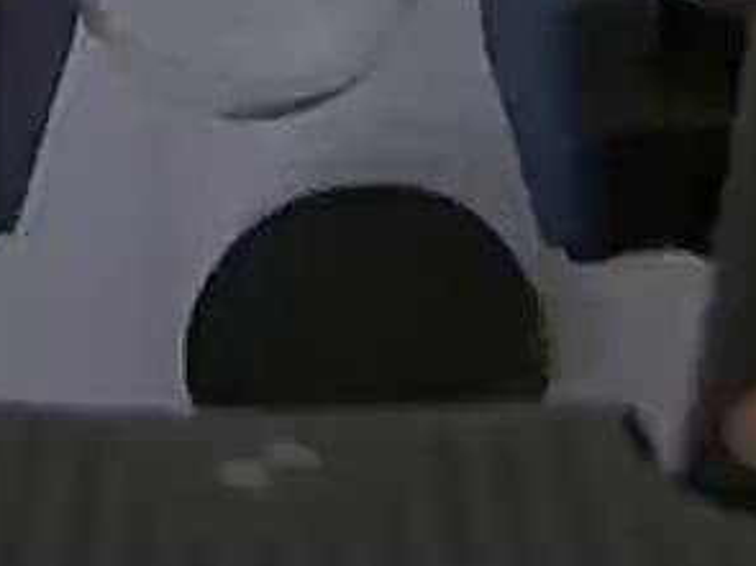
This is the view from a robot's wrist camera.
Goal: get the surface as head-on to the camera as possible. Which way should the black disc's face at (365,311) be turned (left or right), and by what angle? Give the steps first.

Normal (right, down, forward): [-0.25, -0.31, -0.92]
Result: turn it 16° right

